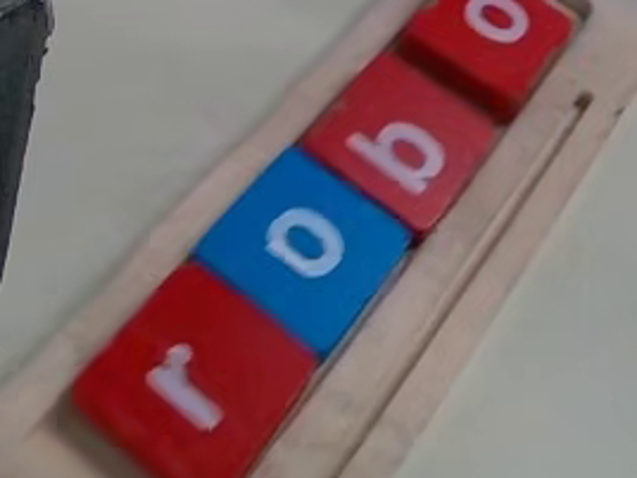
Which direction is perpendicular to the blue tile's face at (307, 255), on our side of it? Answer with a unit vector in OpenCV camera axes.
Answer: x=0.18, y=-0.42, z=-0.89
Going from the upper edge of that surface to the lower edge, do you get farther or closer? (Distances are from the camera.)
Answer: closer
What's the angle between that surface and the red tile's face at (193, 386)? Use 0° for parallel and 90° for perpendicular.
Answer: 1 degree
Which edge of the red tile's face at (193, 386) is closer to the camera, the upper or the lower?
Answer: the lower edge
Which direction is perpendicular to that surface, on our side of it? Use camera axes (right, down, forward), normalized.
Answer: x=0.17, y=-0.40, z=-0.90
